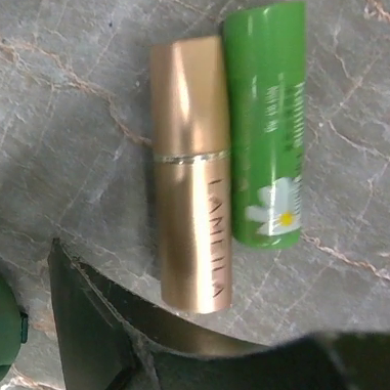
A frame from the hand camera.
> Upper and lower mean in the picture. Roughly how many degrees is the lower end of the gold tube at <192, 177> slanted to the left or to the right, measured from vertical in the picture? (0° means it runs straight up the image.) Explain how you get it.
Ends: lower <199, 312>; upper <183, 40>
Result: 3 degrees to the right
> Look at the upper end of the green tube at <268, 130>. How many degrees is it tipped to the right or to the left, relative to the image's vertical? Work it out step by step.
Ends: upper <271, 4>; lower <265, 247>
Result: 1 degree to the right
